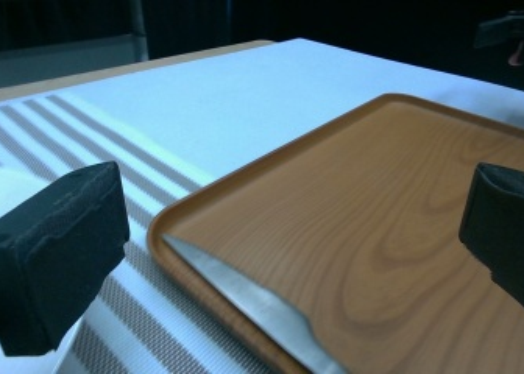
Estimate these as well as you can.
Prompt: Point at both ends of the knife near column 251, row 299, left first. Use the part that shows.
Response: column 165, row 232 and column 345, row 371

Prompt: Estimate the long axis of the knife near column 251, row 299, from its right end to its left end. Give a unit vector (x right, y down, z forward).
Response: [-0.76, -0.42, 0.49]

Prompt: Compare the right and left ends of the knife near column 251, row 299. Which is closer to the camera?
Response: The right end

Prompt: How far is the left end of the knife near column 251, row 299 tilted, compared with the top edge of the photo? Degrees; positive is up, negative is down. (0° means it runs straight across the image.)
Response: 38

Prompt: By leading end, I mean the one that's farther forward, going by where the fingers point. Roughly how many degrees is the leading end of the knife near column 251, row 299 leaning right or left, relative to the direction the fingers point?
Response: Left by 53 degrees

